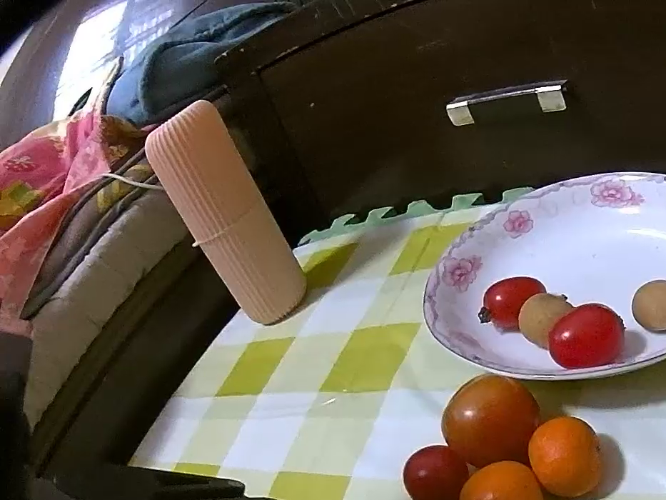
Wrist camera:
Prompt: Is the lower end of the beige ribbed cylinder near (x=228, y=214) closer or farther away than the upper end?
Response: Farther away.

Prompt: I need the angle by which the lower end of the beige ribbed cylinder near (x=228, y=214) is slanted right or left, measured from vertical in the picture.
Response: Right by 29°.

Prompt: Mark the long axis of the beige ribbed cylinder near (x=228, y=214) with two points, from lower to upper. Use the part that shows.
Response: (x=287, y=314) and (x=175, y=114)

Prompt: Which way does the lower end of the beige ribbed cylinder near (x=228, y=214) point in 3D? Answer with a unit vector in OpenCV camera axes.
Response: [0.44, 0.81, 0.39]

